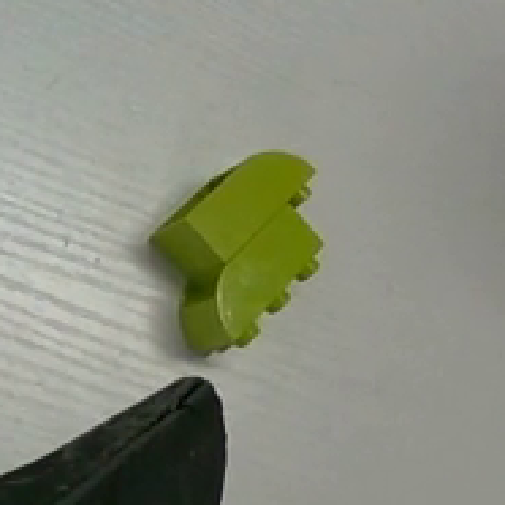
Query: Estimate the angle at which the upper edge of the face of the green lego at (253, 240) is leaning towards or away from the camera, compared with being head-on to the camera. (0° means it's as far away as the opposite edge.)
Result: 11 degrees away from the camera
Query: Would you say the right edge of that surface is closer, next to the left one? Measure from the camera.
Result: No
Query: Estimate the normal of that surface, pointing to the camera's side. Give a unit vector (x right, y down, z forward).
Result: x=0.41, y=-0.17, z=-0.89
